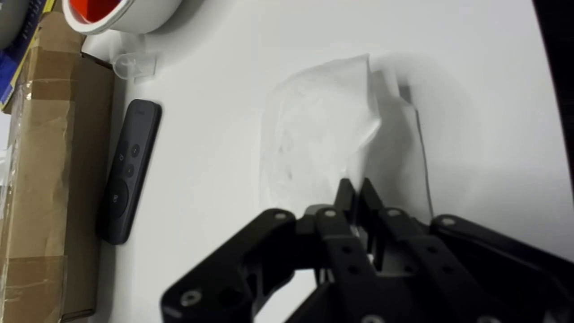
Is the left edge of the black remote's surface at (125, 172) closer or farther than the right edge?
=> farther
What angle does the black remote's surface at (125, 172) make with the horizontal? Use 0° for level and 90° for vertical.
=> 1°
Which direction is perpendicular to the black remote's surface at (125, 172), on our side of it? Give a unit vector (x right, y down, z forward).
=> x=-0.51, y=-0.16, z=-0.85
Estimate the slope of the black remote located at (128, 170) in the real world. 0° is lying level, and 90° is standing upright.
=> 0°
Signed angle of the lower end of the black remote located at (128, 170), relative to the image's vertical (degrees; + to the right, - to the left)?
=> -15
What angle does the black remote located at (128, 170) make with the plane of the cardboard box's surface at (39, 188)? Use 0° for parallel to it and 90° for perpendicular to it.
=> 12°
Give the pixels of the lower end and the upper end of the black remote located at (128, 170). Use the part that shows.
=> (108, 243) and (146, 100)
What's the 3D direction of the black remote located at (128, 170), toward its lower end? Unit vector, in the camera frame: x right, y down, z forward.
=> x=-0.23, y=0.97, z=-0.05
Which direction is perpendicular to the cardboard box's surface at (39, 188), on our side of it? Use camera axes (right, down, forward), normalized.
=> x=0.24, y=-0.20, z=-0.95
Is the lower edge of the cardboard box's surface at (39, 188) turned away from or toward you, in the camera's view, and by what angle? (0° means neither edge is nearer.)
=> 8° toward
